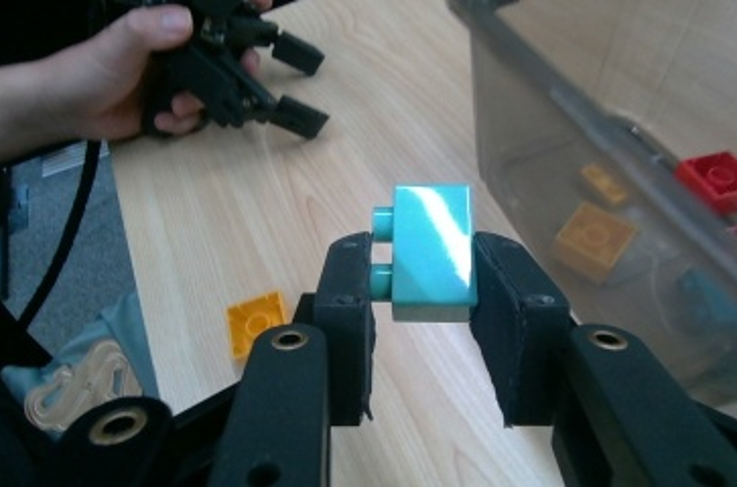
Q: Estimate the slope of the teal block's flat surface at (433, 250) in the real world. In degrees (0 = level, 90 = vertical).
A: 14°
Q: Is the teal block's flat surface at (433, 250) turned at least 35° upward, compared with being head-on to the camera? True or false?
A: false
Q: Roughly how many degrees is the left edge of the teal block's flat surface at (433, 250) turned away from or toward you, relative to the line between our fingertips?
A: 0°
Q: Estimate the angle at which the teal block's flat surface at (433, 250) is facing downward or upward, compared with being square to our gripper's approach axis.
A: up by 40°
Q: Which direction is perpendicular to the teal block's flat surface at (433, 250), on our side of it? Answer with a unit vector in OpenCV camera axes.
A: [-0.02, -0.38, -0.93]
